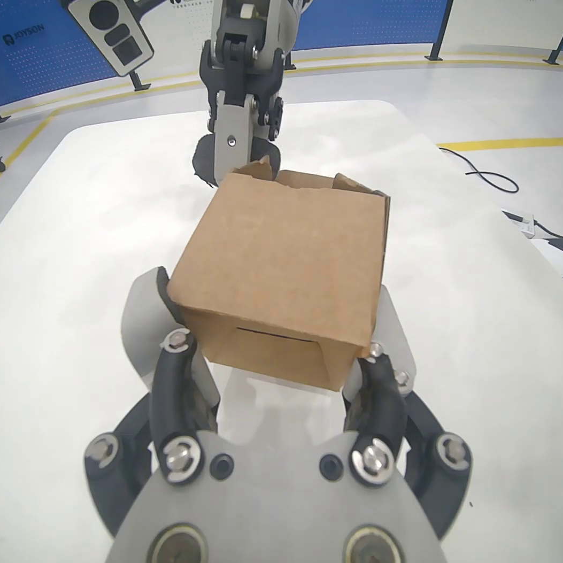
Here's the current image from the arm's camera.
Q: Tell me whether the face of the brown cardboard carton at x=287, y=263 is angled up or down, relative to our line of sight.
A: Up
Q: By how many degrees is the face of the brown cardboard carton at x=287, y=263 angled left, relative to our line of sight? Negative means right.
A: -2
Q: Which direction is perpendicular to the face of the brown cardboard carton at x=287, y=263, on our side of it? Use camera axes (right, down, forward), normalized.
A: (0.00, -0.56, -0.83)
